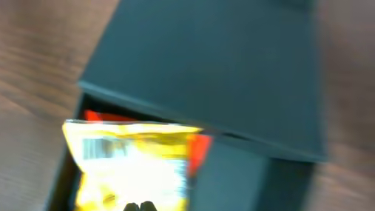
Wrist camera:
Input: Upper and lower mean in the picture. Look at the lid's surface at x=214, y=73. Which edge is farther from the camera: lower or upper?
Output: upper
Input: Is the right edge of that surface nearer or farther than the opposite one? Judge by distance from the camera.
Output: farther
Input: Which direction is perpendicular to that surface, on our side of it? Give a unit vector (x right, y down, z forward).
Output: [0.29, -0.51, -0.81]
